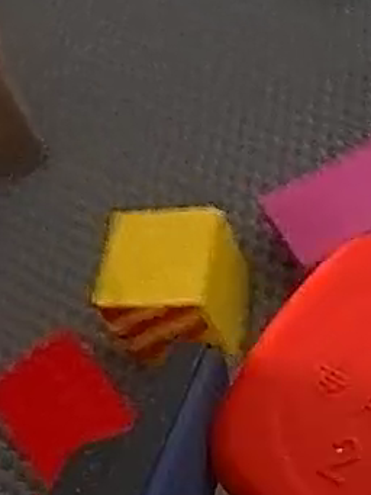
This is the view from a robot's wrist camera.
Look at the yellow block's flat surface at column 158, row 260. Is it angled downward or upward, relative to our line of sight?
upward
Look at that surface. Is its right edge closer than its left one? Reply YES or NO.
YES
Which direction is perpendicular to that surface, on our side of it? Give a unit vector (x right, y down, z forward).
x=-0.30, y=-0.56, z=-0.77
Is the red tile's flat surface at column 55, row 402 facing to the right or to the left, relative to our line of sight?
to the left
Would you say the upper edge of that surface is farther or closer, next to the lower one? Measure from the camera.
farther
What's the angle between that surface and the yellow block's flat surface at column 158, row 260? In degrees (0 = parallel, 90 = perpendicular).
2 degrees
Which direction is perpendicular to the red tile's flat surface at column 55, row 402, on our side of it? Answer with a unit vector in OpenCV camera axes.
x=-0.31, y=-0.58, z=-0.75
